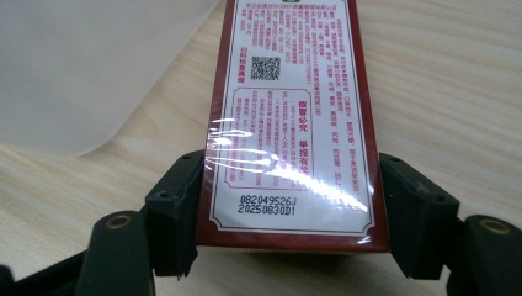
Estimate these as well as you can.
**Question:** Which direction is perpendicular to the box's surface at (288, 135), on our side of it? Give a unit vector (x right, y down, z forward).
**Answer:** x=-0.04, y=-0.38, z=-0.92

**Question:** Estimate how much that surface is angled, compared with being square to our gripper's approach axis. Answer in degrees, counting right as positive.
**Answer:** -4

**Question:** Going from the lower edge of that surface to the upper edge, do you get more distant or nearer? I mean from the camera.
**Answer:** more distant

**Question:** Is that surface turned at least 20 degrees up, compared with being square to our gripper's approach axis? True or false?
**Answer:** true

